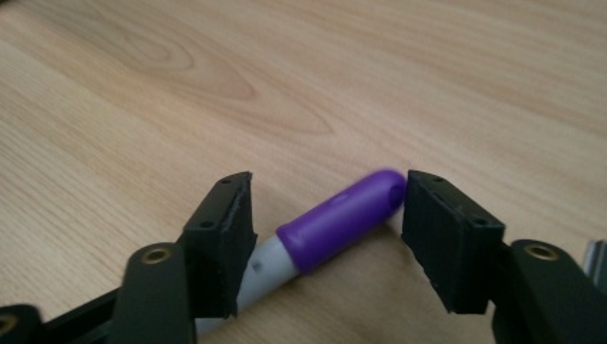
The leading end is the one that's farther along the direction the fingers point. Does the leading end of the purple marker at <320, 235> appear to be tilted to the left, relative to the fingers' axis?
No

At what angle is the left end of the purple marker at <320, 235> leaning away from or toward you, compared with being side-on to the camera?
8 degrees toward

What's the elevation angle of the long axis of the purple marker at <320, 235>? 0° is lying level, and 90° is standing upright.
3 degrees

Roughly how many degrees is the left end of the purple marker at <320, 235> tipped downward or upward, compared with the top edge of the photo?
34 degrees down

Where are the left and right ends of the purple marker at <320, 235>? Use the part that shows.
<232, 294> and <404, 178>

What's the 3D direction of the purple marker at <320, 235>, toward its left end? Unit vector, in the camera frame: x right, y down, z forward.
(-0.83, 0.52, -0.18)

